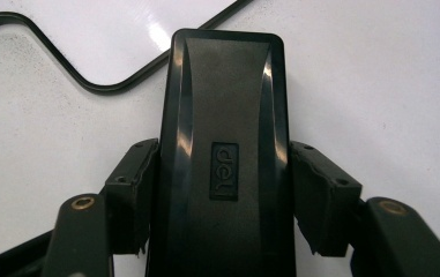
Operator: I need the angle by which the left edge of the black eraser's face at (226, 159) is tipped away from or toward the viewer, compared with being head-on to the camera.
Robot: Toward by 6 deg.
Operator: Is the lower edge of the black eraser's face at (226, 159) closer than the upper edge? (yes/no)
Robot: Yes.
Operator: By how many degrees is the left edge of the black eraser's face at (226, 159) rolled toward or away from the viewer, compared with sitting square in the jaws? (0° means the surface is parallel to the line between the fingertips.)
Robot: Away by 1 deg.
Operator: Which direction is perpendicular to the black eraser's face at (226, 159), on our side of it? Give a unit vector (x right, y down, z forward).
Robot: x=0.08, y=-0.22, z=-0.97
